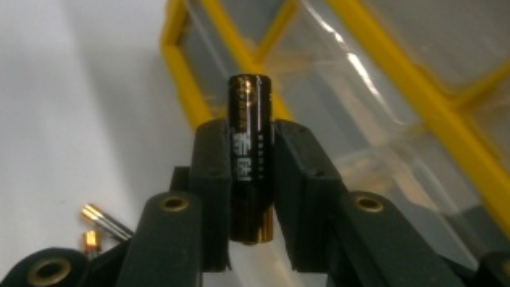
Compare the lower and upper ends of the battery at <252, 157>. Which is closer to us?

Lower

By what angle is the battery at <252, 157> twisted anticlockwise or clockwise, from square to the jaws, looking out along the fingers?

1° anticlockwise

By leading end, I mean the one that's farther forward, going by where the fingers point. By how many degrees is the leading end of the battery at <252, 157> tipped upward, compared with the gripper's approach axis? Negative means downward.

56

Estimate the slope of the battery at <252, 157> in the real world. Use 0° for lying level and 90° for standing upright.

19°

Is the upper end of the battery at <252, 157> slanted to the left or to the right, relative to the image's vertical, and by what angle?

2° left

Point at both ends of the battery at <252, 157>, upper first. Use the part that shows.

<248, 74> and <255, 244>

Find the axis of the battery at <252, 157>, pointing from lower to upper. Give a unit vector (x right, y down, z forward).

[-0.04, -0.98, 0.21]

